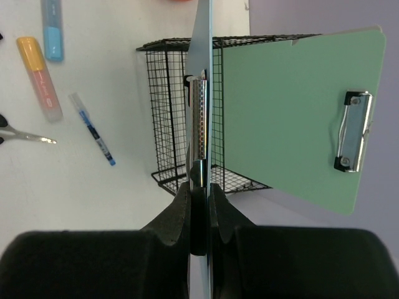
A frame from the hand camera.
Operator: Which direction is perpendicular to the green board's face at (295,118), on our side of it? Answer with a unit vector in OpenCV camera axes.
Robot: [-0.75, 0.22, -0.62]
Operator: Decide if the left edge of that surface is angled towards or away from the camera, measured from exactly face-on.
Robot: Away
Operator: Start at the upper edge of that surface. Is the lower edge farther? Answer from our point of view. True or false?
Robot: True
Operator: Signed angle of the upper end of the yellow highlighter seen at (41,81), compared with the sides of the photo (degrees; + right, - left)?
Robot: -20
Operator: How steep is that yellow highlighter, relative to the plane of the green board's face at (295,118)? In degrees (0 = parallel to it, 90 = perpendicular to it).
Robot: 7 degrees
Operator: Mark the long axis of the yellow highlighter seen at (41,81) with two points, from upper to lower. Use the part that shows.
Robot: (25,37) and (55,121)
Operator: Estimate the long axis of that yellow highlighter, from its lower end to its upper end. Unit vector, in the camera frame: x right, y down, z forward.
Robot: [-0.10, -0.91, -0.40]
